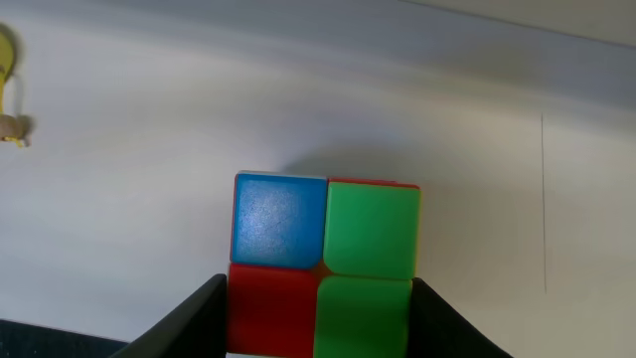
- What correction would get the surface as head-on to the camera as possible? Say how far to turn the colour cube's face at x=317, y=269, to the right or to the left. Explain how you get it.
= Normal (right, down, forward): (-0.01, -0.04, -1.00)
Result: turn it right by 1°
